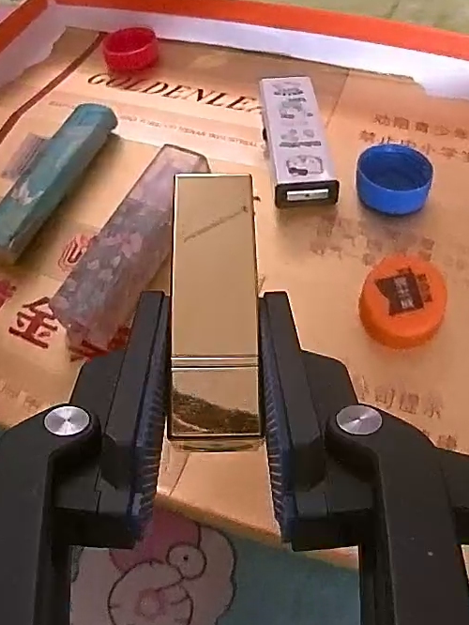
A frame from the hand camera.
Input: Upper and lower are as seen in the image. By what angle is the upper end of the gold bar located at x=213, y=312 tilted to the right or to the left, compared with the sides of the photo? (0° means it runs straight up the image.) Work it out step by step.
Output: Ends: upper x=212, y=173; lower x=215, y=450
Result: 1° to the left.
